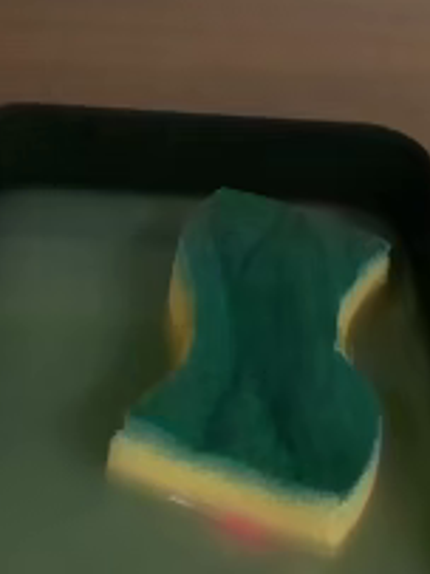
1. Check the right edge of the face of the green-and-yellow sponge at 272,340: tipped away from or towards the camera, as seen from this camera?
Away
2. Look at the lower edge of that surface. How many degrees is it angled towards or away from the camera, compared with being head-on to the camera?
42° towards
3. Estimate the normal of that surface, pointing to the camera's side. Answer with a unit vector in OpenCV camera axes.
(0.10, -0.70, -0.71)
